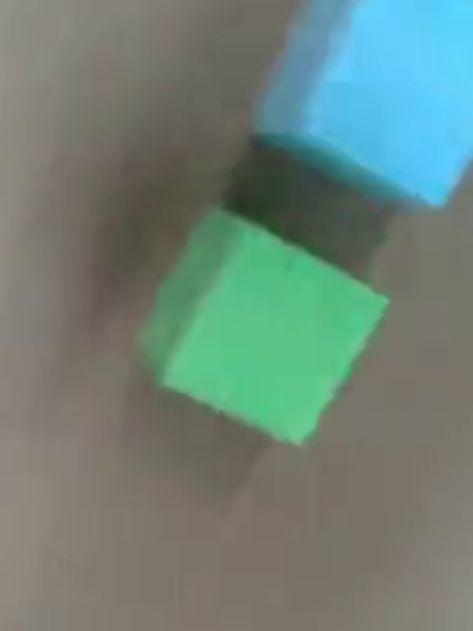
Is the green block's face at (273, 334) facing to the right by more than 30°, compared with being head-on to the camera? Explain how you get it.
Normal (right, down, forward): (0.27, 0.20, -0.94)
Result: no
